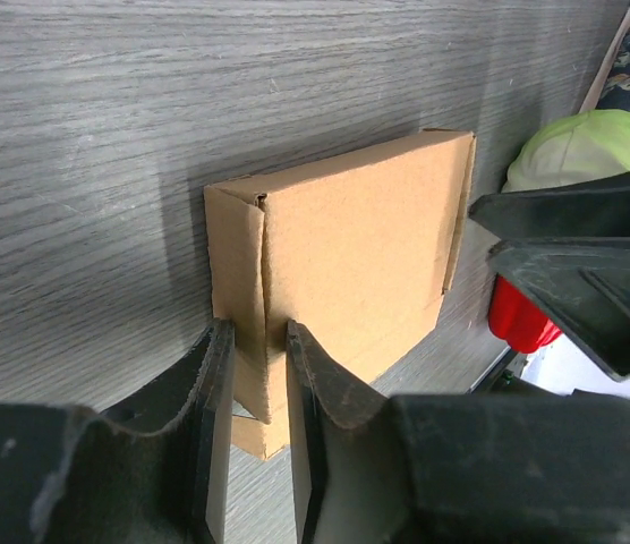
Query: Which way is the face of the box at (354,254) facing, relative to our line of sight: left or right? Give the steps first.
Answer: Normal (right, down, forward): [0.76, 0.32, -0.57]
Result: right
